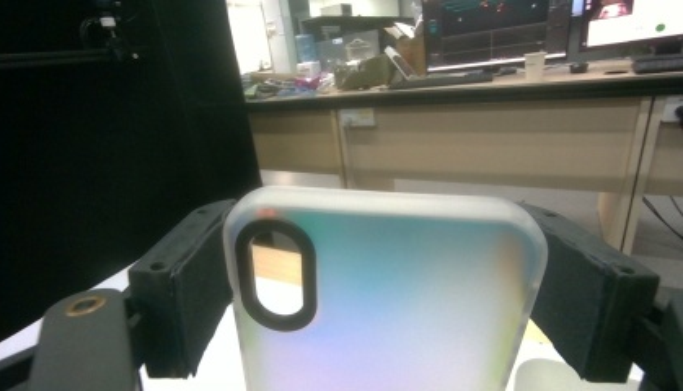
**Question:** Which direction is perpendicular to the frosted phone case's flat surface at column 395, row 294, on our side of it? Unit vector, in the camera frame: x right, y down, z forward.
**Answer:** (-0.08, 0.33, -0.94)

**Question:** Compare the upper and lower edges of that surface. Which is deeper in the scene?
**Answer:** Lower.

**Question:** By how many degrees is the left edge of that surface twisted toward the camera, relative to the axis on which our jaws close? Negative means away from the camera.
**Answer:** -5

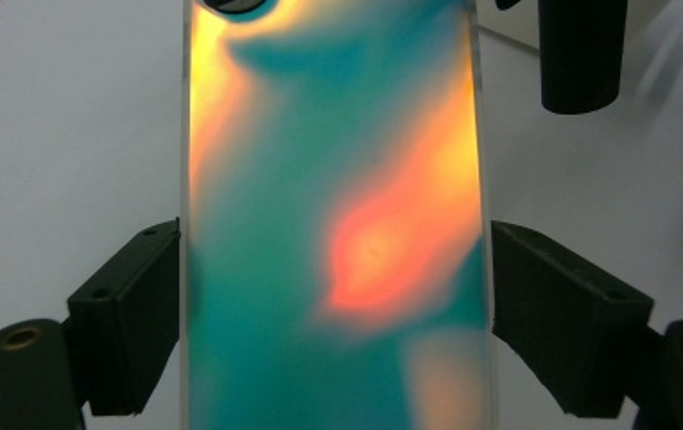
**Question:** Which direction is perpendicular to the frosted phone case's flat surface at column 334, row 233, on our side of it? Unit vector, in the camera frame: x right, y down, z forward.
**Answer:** (0.12, -0.05, -0.99)

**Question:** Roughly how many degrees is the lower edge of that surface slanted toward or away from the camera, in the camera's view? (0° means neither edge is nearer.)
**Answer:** 0°.

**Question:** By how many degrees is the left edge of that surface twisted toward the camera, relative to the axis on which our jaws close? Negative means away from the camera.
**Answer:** 1

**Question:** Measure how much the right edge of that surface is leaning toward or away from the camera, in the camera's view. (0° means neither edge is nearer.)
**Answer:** 6° away.

